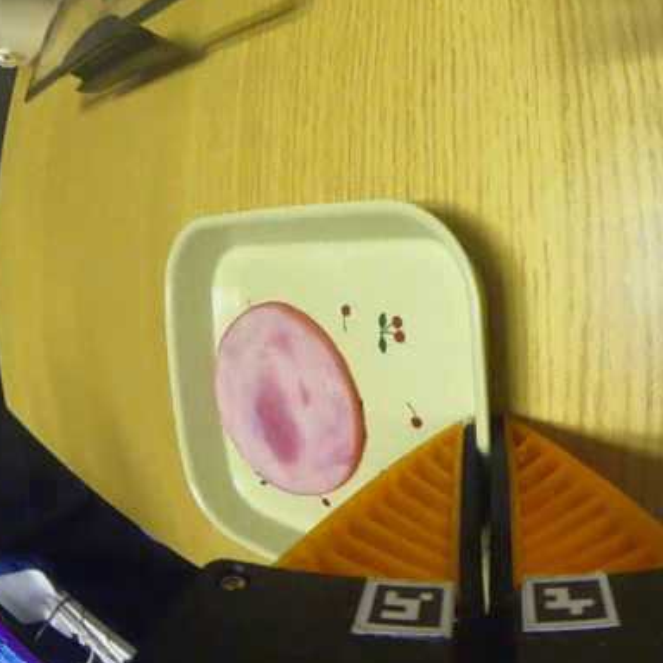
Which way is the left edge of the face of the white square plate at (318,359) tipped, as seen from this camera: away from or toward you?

away

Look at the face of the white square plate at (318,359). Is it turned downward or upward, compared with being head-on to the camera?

down

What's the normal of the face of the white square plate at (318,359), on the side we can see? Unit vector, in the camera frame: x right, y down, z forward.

x=-0.65, y=0.11, z=-0.75

